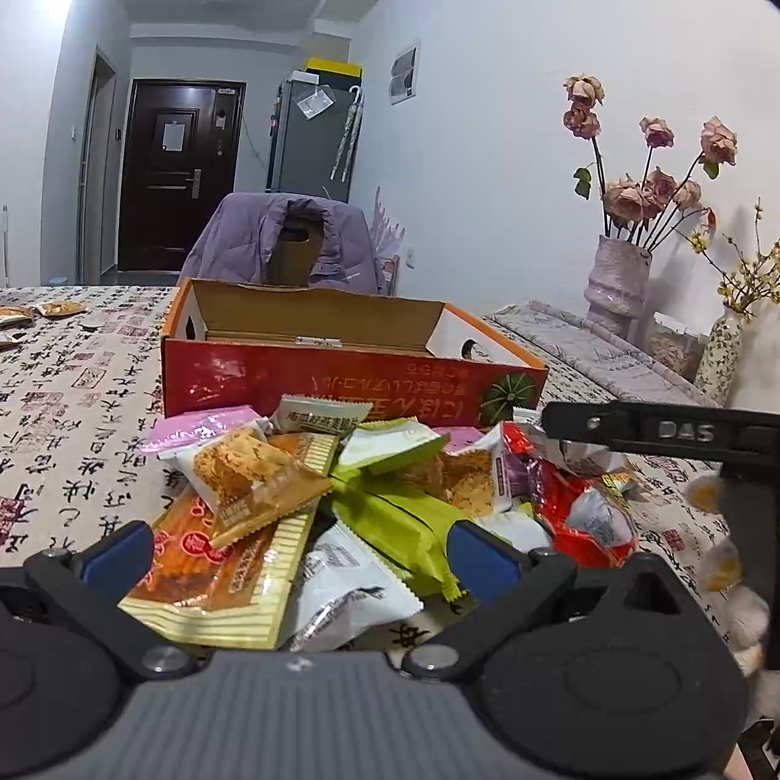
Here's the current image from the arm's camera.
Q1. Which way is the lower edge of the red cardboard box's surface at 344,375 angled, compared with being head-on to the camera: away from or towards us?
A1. away from us

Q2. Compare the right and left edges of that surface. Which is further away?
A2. the right edge

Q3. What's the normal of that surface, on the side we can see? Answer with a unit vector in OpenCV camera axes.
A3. (0.31, 0.46, -0.83)

